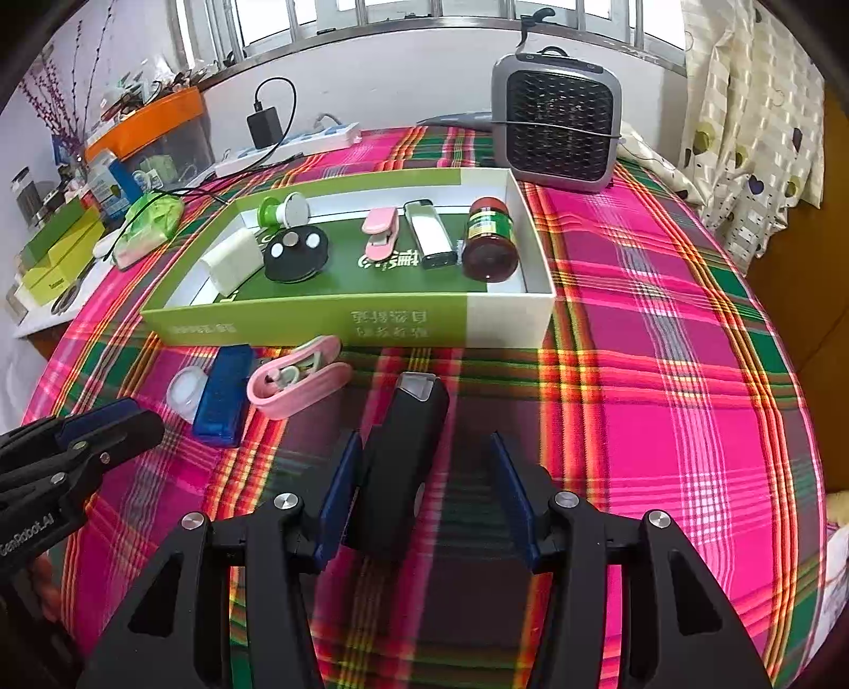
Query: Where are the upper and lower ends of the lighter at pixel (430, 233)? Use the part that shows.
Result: (416, 199) and (444, 269)
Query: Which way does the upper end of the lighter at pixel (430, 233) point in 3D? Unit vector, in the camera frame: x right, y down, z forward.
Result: (-0.19, -0.78, 0.59)
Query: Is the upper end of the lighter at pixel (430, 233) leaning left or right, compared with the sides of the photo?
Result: Left.
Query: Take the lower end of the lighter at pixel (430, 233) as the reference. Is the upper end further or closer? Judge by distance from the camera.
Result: Further.
